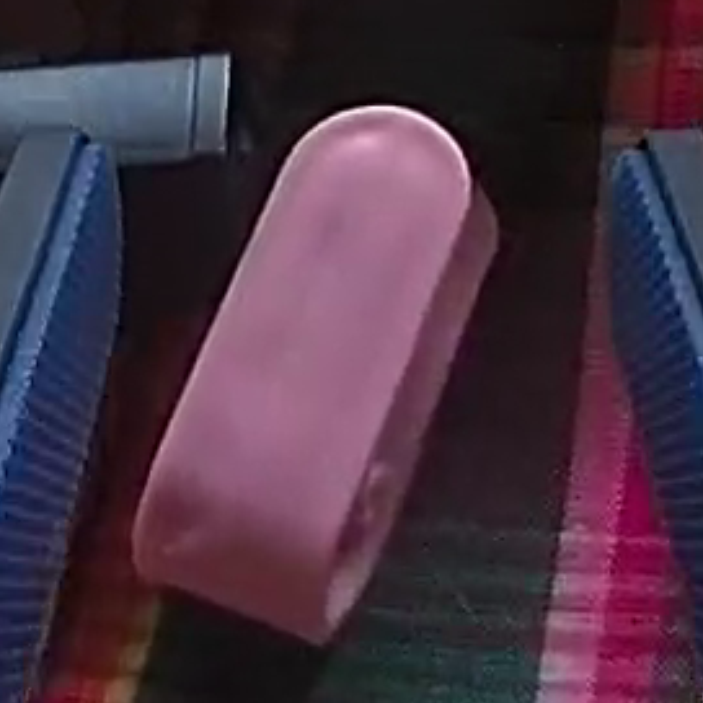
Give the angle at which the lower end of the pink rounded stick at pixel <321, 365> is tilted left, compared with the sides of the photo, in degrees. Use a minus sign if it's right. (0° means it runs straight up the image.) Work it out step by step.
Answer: Ends: lower <231, 615>; upper <408, 112>
Result: 19
